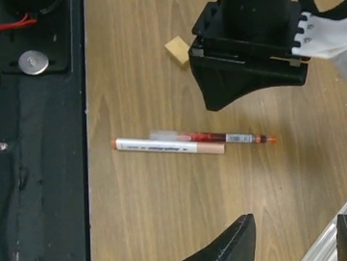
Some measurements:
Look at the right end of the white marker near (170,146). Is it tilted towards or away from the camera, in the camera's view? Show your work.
Ends: right (224,149); left (111,144)
Axis, left to right (right, down, forward): (0.99, 0.03, -0.15)
Result: towards

